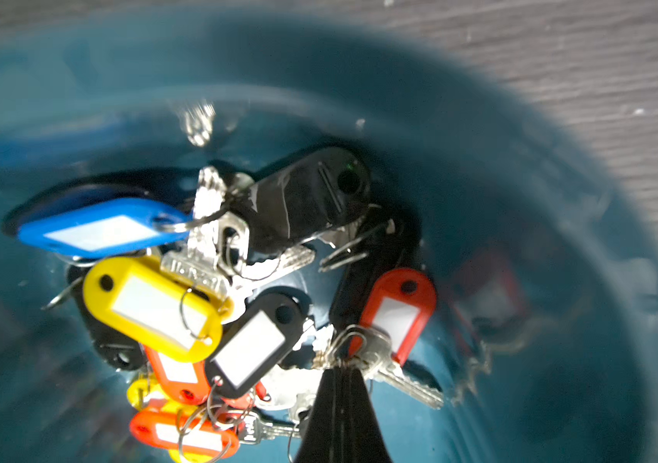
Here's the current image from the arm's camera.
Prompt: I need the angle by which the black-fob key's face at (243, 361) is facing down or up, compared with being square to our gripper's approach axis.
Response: 9 degrees up

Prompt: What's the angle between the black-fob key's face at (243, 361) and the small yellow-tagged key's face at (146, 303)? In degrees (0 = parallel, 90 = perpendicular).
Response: 13 degrees

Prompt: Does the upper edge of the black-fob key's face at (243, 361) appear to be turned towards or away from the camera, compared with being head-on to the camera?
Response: towards

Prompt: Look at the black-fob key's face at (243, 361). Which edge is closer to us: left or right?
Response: right

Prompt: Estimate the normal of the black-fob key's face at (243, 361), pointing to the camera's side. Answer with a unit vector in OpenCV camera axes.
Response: x=-0.11, y=0.30, z=-0.95

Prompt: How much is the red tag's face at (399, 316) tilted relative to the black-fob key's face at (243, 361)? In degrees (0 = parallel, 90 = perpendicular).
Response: 2 degrees

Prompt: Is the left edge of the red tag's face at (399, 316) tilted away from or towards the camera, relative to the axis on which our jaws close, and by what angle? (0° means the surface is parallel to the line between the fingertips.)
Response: 2 degrees away

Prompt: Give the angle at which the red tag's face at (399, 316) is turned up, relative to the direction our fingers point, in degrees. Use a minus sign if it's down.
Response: 8

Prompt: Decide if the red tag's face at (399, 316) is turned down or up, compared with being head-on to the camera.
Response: down

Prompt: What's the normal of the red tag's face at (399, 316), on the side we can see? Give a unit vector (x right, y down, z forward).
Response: x=-0.13, y=0.32, z=-0.94

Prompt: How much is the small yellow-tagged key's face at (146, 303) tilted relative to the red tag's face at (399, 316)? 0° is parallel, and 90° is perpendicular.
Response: 15 degrees

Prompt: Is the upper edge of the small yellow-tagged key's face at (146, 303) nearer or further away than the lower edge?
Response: nearer

